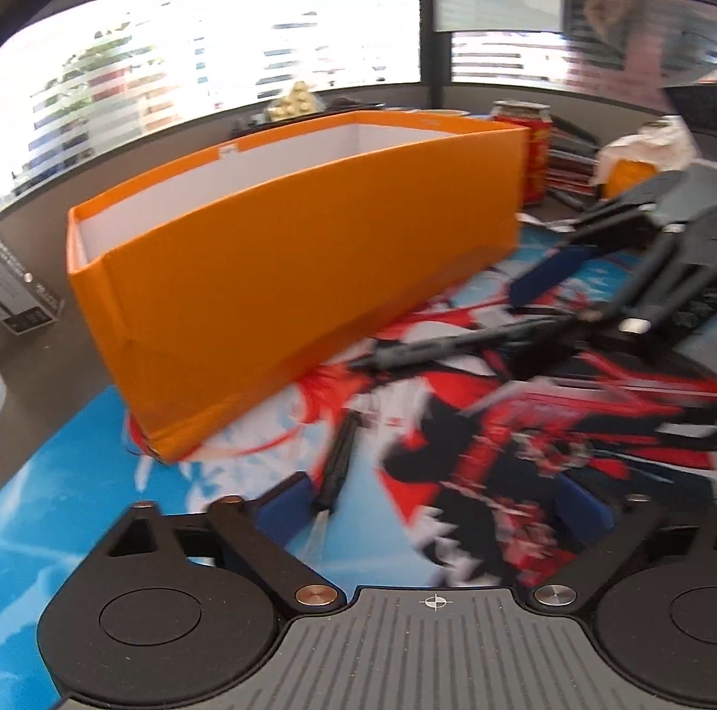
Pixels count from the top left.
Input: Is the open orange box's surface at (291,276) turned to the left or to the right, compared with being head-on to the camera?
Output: right
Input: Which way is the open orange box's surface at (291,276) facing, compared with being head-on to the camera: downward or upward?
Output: down
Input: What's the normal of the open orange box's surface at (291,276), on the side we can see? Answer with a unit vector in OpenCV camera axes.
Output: x=0.62, y=0.40, z=-0.67
